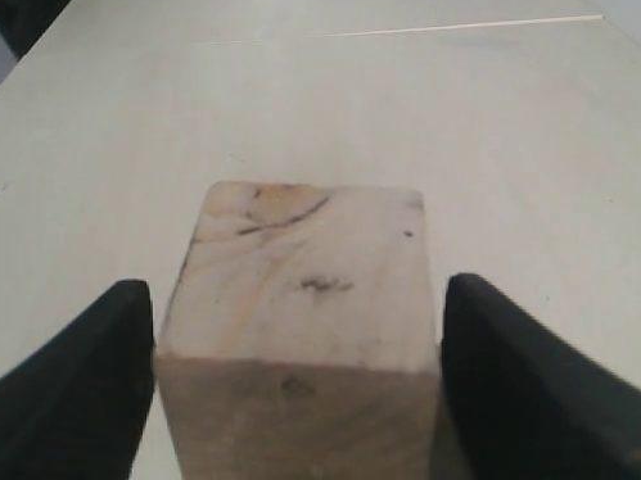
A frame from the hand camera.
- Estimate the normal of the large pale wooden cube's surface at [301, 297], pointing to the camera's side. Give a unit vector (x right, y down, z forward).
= x=-0.04, y=-0.74, z=-0.67
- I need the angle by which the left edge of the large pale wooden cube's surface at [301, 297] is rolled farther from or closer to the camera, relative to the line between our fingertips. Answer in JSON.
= {"direction": "farther", "degrees": 6}
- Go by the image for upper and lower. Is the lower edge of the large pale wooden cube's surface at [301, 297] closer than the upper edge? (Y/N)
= Y
